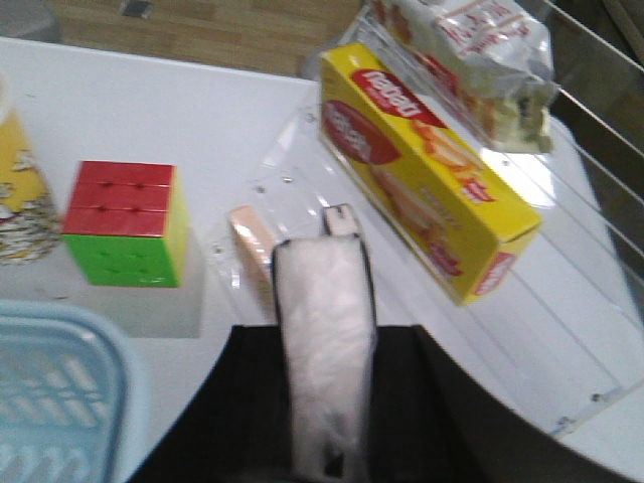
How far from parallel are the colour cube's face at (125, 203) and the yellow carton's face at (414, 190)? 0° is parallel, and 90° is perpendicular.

87°

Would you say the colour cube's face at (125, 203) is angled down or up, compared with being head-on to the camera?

up

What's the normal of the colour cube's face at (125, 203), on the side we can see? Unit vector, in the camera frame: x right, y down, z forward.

(0.12, -0.57, -0.81)

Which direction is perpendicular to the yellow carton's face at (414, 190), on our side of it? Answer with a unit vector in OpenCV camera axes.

(-0.84, 0.41, -0.35)

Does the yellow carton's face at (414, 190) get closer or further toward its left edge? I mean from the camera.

further

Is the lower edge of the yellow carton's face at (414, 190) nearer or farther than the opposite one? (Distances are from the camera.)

farther

